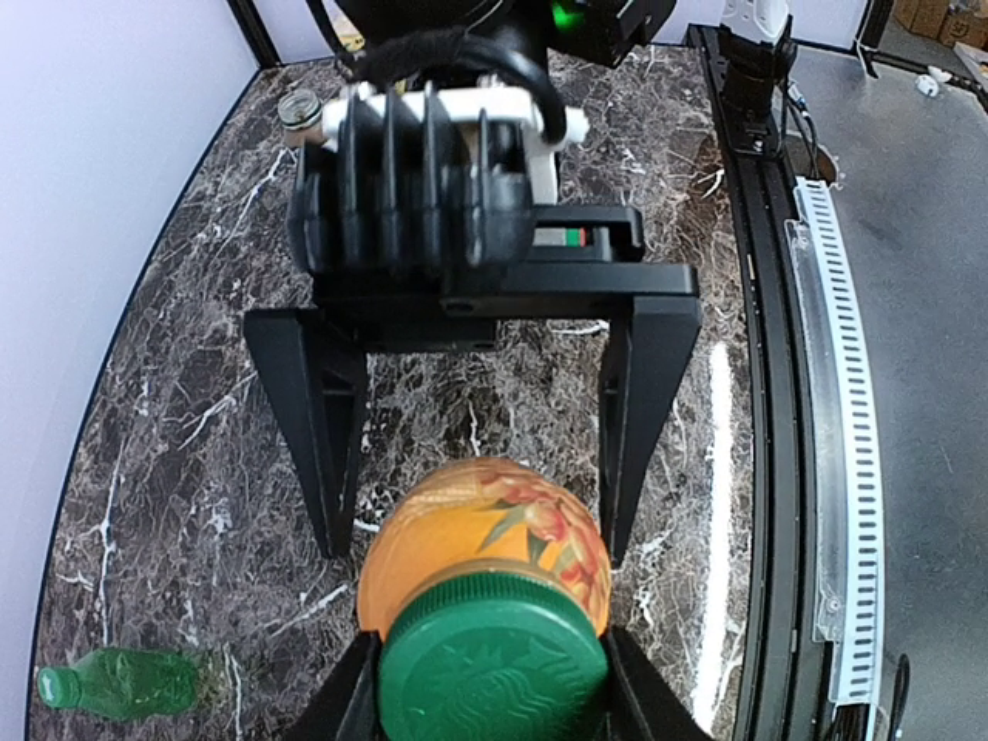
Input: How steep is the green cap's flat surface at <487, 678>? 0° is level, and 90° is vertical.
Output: 25°
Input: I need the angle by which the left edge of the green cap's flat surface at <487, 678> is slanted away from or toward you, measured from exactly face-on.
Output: toward by 3°
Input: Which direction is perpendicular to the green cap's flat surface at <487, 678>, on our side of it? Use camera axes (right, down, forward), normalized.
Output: x=0.06, y=-0.04, z=-1.00
